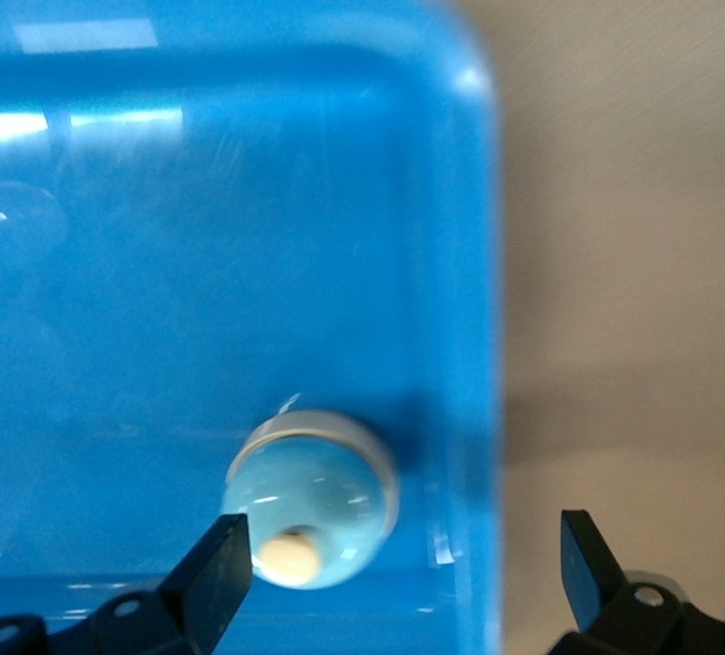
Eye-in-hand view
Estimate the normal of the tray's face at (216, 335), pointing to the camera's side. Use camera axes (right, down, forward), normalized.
x=-0.18, y=0.37, z=-0.91
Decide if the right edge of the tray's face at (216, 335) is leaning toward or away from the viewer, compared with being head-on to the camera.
toward
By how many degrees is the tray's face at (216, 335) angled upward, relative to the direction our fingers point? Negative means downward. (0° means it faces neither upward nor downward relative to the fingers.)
-15
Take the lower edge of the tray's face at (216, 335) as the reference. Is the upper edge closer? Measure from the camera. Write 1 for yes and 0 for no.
1
